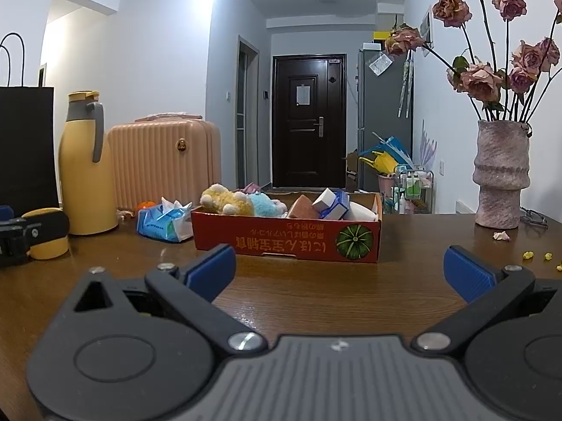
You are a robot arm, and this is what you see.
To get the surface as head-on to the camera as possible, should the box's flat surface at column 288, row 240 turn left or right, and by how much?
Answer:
turn it 16° right
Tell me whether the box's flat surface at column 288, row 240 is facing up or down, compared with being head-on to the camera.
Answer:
down
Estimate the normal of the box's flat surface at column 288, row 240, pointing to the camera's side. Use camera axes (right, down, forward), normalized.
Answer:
(-0.27, 0.29, -0.92)
